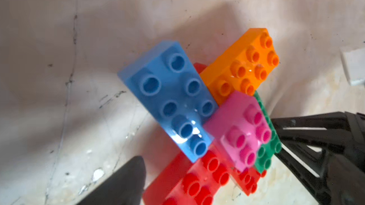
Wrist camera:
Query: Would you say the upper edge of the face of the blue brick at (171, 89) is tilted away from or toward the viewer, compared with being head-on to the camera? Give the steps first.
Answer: Normal (right, down, forward): [0.39, 0.27, -0.88]
Result: toward the viewer
